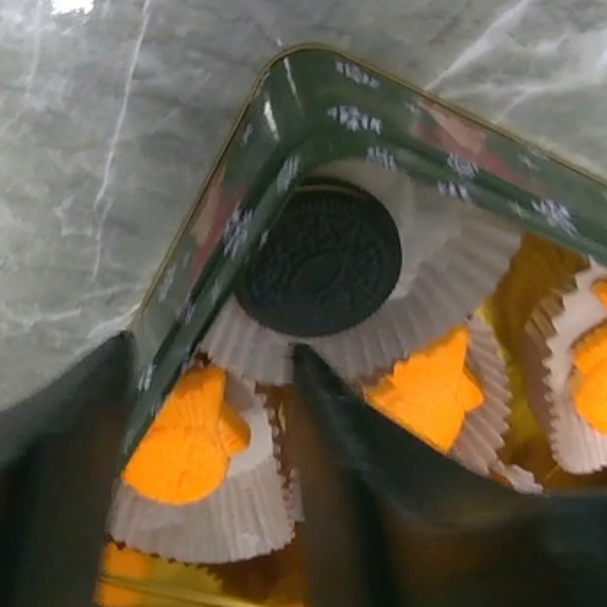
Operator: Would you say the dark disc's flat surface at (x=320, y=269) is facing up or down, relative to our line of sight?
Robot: down
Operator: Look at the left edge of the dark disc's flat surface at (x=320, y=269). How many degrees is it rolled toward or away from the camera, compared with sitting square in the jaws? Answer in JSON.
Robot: {"direction": "toward", "degrees": 4}
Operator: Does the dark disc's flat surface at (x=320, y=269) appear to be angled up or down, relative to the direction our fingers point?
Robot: up
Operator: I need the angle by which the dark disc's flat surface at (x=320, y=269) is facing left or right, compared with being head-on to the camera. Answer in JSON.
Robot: {"direction": "right", "degrees": 11}
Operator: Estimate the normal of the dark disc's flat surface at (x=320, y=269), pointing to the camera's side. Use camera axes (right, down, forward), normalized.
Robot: x=0.13, y=0.62, z=-0.78
